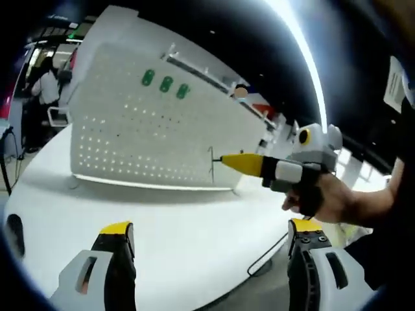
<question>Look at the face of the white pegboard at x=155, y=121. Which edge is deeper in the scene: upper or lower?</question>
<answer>the lower edge</answer>
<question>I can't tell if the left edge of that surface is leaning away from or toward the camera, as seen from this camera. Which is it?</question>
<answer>toward the camera</answer>
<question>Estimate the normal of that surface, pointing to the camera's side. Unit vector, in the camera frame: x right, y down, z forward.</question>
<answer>x=0.52, y=0.43, z=-0.74</answer>
